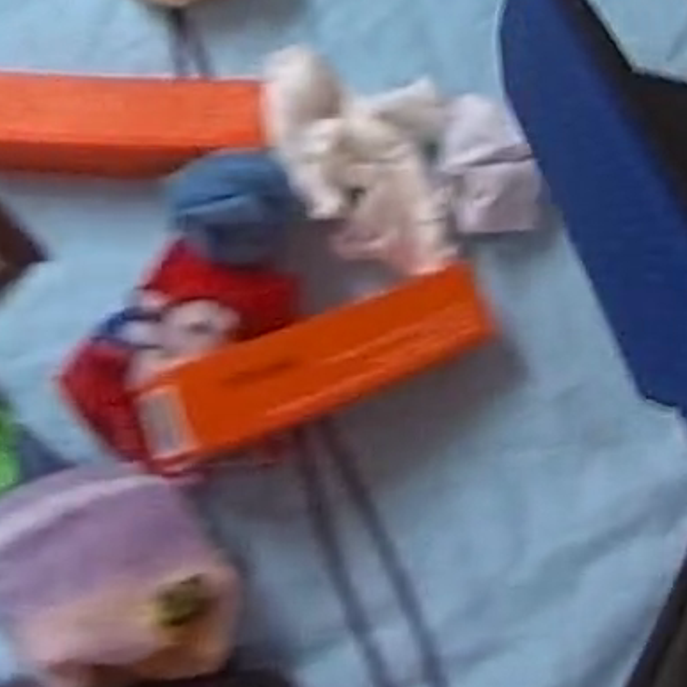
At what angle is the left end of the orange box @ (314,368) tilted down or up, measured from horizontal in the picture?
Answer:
Down by 22 degrees
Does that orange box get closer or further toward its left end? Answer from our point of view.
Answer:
Closer
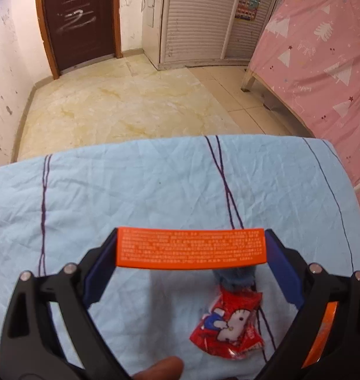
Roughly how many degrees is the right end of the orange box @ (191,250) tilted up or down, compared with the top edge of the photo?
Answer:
0 degrees
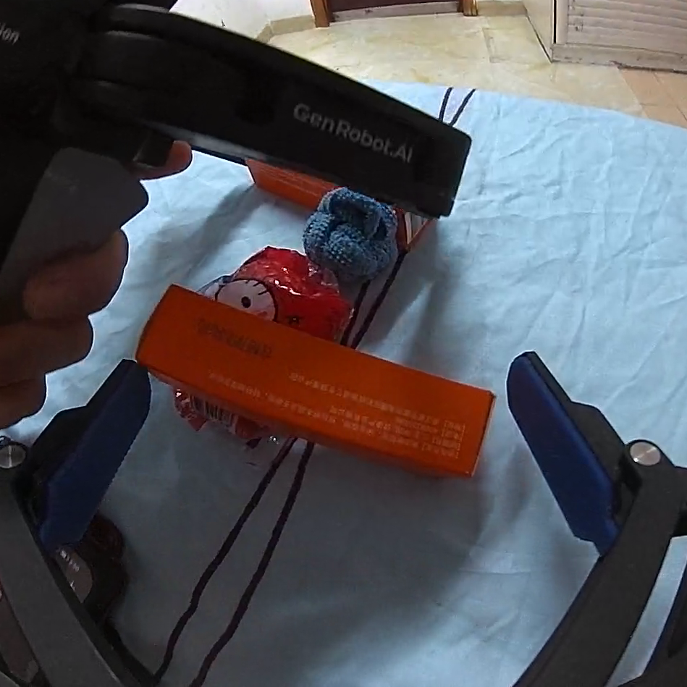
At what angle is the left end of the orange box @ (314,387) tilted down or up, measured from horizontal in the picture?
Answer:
Up by 20 degrees
